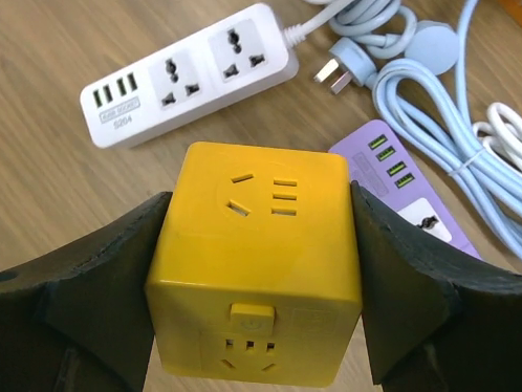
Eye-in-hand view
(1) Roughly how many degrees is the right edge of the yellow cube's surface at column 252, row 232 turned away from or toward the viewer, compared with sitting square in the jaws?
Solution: 5 deg away
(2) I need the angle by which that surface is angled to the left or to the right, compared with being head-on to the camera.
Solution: 2 deg right
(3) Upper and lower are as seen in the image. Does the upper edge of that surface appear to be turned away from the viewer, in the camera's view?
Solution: Yes
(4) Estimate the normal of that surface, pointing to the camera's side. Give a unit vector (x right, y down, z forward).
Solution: x=0.05, y=-0.65, z=-0.76
